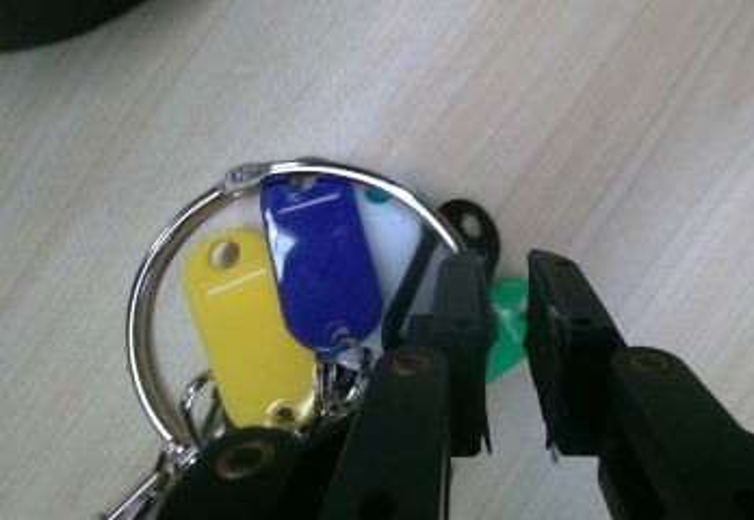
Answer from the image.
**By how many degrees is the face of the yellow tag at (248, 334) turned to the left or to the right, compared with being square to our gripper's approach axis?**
0 deg

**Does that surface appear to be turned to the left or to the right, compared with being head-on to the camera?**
left

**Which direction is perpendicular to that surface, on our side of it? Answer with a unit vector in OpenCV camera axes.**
(-0.17, -0.12, -0.98)

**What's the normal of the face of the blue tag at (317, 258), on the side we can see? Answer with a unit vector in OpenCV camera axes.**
(0.00, -0.17, -0.99)

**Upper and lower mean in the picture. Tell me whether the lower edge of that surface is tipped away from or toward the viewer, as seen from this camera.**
toward

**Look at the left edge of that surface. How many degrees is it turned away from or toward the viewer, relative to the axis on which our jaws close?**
10 deg toward

